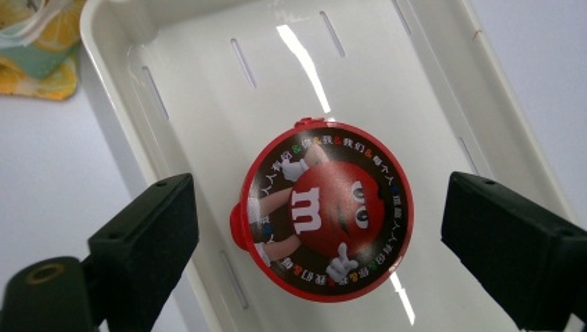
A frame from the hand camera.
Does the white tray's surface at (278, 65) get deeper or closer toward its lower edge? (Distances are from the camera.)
Closer
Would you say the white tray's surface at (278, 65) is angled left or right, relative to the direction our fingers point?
Right
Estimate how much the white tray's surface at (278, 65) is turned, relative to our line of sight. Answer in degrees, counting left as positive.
-9
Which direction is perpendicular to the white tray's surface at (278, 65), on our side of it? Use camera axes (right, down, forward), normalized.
(0.19, -0.14, -0.97)
